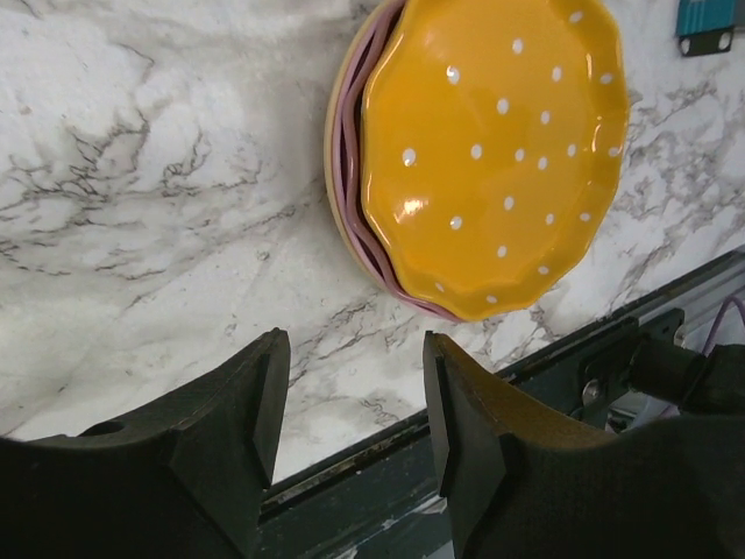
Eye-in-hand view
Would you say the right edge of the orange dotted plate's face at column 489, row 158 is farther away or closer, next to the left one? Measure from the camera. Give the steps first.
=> Normal (right, down, forward): [0.49, 0.27, -0.83]
Result: farther away
